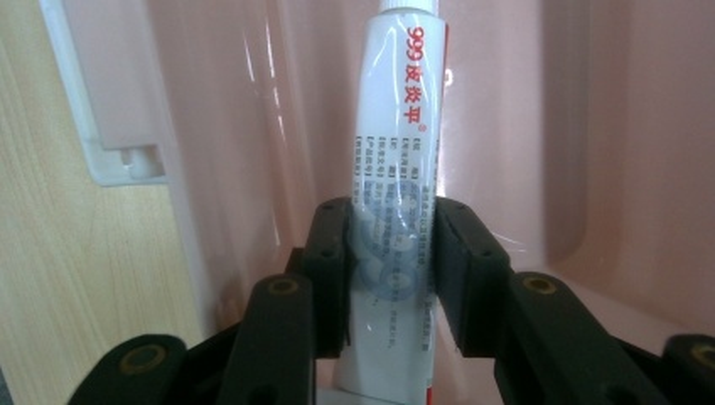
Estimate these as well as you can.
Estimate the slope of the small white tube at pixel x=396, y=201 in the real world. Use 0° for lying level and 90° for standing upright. 4°
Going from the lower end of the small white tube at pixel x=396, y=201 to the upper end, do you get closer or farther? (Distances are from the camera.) Closer
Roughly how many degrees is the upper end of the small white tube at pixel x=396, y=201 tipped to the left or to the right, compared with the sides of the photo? 2° to the right
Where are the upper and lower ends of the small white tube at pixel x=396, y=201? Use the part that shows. x=401, y=0 and x=390, y=401
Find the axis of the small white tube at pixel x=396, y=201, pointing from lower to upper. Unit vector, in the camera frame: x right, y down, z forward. [0.01, -0.99, -0.17]
